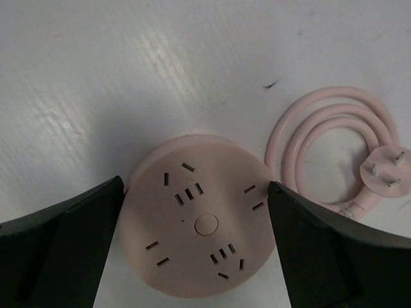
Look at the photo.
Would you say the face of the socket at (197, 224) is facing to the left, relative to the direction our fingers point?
no
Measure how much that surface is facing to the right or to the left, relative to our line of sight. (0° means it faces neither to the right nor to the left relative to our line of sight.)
to the right by 10 degrees
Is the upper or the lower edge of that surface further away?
the lower edge
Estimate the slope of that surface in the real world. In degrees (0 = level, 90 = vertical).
2 degrees
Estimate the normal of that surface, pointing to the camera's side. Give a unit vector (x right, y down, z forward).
x=0.18, y=0.16, z=-0.97
